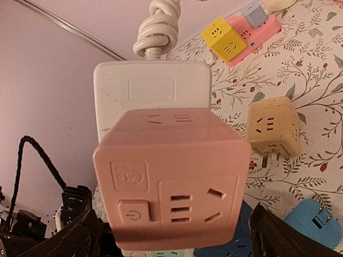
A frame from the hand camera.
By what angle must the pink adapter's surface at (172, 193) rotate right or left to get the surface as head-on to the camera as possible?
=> turn it left by 7 degrees
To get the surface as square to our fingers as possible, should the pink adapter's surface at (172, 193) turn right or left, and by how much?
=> turn it left by 6 degrees
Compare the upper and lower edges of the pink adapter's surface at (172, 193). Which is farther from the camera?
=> lower
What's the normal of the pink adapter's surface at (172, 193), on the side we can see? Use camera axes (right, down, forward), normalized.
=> x=0.09, y=0.26, z=-0.96
